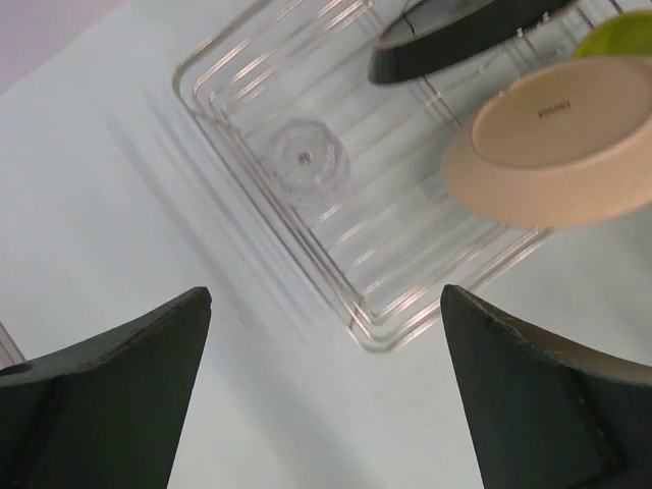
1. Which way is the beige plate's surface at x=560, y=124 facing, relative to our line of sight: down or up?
Up.
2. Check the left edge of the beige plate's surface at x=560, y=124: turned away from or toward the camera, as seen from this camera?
Away.
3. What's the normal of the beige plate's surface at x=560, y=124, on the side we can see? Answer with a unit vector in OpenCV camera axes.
x=-0.52, y=-0.62, z=-0.59
